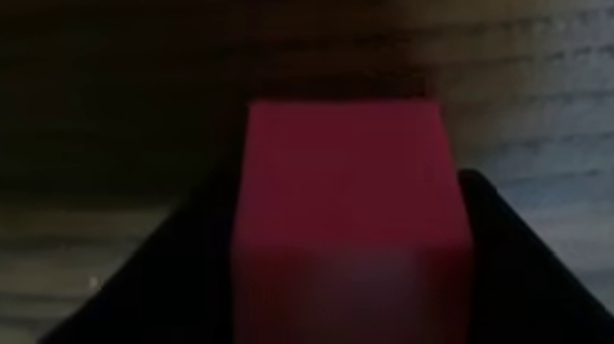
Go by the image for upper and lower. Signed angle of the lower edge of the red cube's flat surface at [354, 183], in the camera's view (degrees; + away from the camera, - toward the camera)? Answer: -50
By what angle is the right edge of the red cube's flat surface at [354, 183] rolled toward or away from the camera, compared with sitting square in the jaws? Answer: away from the camera by 2°
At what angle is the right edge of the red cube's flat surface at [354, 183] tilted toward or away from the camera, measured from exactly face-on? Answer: away from the camera by 3°
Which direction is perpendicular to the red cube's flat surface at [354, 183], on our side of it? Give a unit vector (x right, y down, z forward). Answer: [0.01, -0.78, -0.63]
